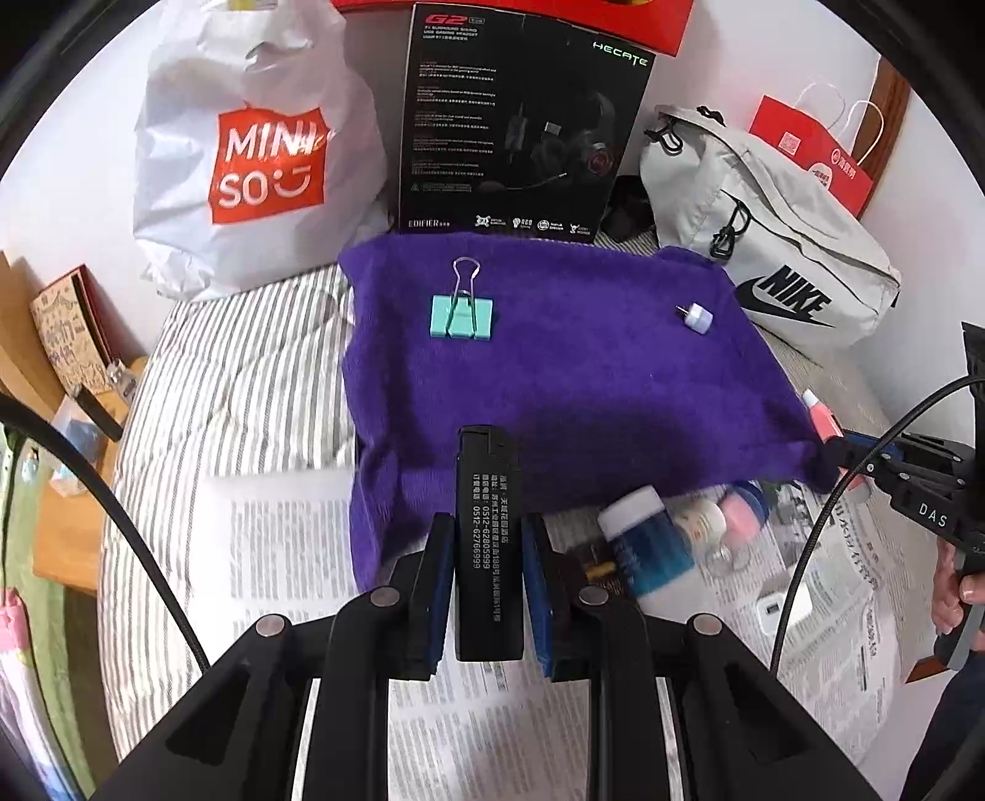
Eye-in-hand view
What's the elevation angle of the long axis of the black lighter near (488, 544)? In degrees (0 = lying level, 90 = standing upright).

7°

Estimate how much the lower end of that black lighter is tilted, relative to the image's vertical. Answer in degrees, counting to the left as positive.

1

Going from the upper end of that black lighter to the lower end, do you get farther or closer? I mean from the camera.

closer

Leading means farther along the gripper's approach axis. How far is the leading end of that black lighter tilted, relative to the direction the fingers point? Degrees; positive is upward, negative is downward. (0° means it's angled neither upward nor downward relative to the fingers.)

49

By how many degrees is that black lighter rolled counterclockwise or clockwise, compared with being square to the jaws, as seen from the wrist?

CW by 1°

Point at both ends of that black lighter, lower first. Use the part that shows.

(486, 663) and (490, 425)

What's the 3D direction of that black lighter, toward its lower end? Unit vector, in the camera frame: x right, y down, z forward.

(-0.01, 0.86, -0.50)

